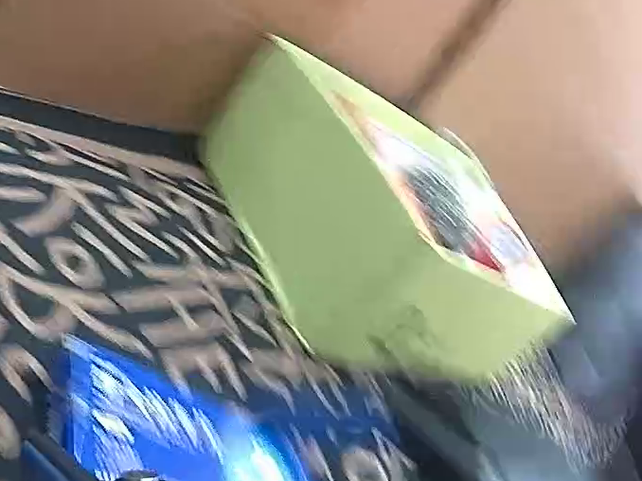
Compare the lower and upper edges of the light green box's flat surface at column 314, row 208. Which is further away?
the upper edge
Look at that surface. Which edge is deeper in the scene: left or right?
the left edge
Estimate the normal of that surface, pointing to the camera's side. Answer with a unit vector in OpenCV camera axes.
(-0.61, -0.19, -0.77)
